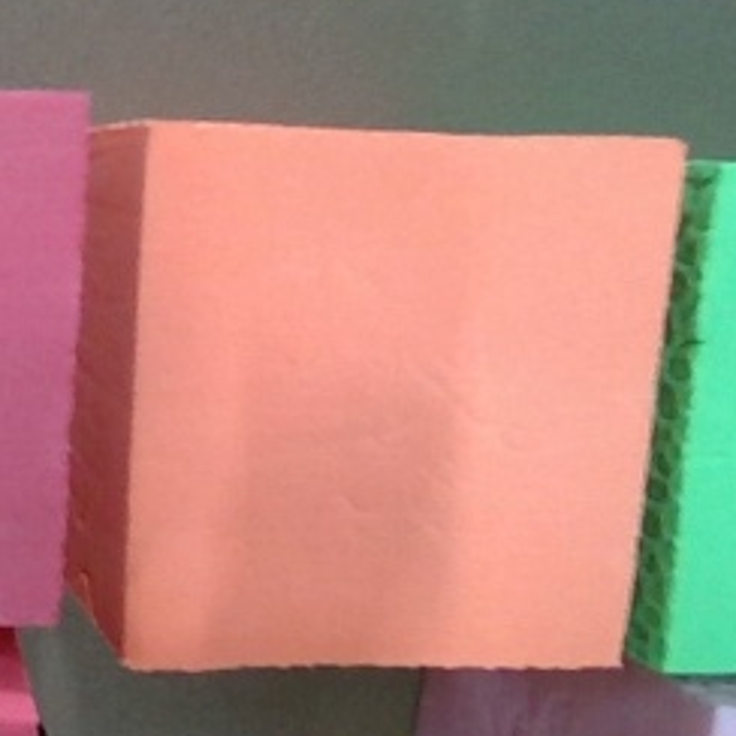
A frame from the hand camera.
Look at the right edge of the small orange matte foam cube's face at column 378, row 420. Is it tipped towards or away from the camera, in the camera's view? Away.
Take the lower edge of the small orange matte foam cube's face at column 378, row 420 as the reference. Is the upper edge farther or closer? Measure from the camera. Closer.
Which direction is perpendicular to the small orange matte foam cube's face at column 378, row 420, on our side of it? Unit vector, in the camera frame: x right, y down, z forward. [0.42, 0.14, -0.90]
